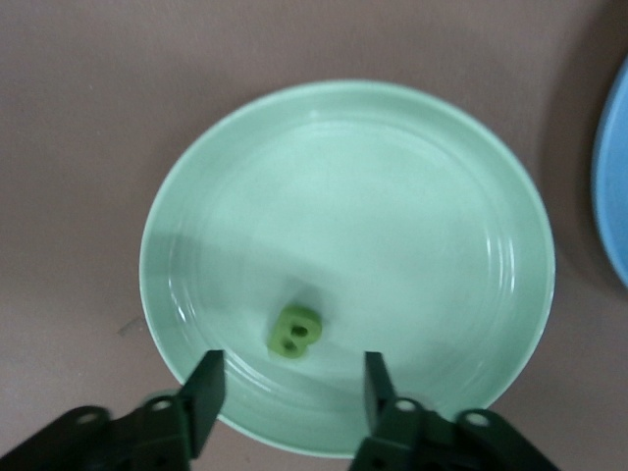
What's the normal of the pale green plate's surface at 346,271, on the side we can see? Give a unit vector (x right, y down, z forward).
(-0.03, 0.31, -0.95)

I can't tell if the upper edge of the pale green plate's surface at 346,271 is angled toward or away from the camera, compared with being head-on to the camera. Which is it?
Toward

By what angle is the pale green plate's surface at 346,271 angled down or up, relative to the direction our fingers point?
14 deg down

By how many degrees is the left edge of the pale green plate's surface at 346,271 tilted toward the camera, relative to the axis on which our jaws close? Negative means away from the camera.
-2

